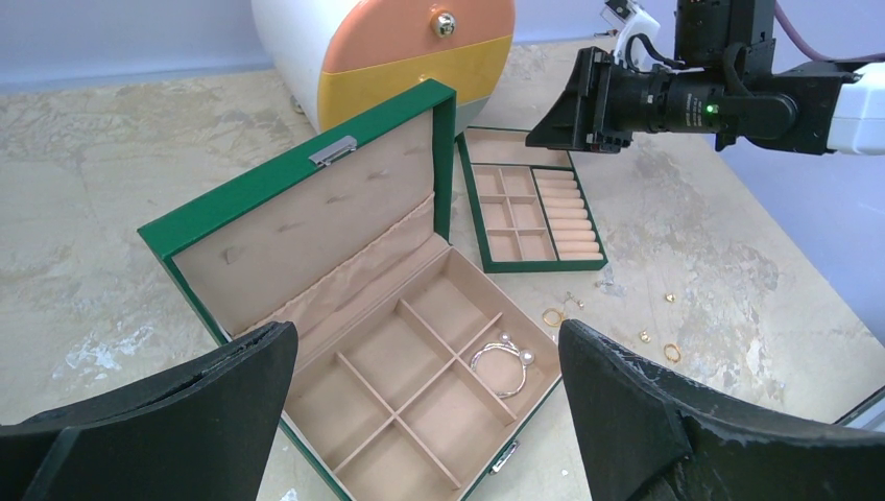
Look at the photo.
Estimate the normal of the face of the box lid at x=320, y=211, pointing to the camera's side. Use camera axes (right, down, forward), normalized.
(0.75, 0.51, -0.42)
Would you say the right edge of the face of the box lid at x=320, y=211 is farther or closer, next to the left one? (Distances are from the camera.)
Farther
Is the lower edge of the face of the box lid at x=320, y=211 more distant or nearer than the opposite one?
More distant
